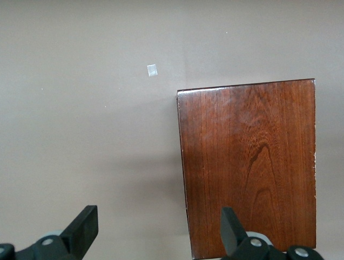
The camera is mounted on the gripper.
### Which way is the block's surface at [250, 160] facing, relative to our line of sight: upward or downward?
down

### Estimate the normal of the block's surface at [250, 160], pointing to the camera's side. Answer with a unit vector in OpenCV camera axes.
[0.01, 0.11, -0.99]

